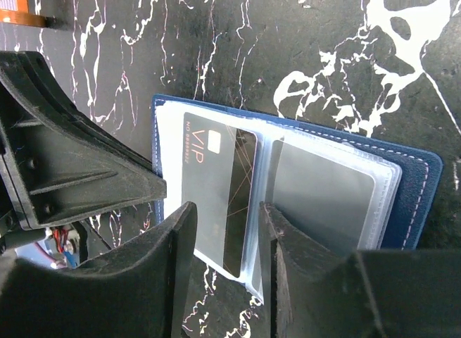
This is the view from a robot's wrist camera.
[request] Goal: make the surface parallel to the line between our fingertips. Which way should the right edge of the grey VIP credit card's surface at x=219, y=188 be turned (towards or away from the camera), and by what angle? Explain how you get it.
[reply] Normal (right, down, forward): x=-0.66, y=0.21, z=-0.72
Line between the fingertips: x=1.00, y=-0.01, z=-0.02
Result: turn it away from the camera by 40 degrees
